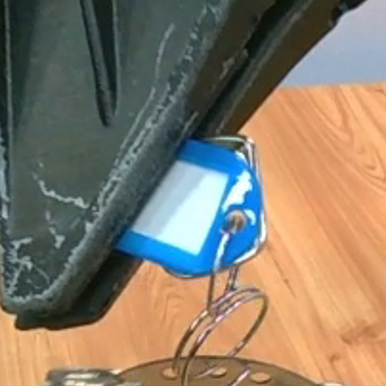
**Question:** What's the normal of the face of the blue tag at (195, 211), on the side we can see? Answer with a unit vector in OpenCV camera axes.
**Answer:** (-0.33, -0.30, -0.90)

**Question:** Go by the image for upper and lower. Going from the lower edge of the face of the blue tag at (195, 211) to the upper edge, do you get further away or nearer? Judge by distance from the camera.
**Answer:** further away

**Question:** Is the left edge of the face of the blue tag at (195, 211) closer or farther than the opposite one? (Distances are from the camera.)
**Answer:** farther

